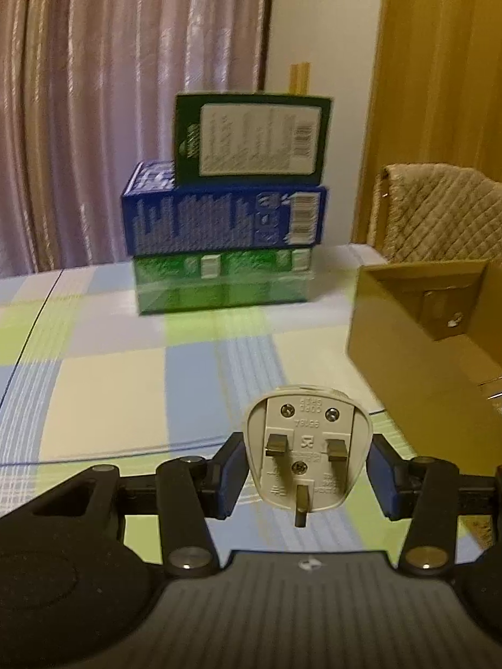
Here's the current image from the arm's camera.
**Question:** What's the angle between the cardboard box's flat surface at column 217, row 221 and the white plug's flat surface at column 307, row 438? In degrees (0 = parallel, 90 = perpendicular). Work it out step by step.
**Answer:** Normal (right, down, forward): [0.18, 0.57, -0.80]
Other normal: [-0.14, -0.19, -0.97]
Result: 50°.

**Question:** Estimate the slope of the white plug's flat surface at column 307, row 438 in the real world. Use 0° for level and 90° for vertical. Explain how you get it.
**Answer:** Normal (right, down, forward): [-0.14, -0.19, -0.97]
Up: [0.01, -0.82, -0.57]
Result: 44°.

